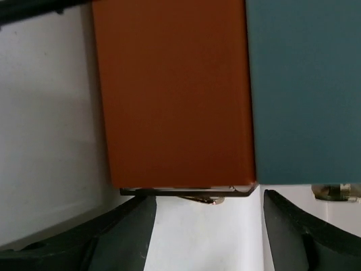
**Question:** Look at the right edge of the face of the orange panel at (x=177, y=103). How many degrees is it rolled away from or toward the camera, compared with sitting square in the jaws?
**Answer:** 18° toward

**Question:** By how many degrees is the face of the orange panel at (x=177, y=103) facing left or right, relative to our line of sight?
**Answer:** 27° left

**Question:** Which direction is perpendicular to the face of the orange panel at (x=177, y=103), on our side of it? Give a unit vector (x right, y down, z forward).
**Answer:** x=-0.44, y=0.02, z=-0.90

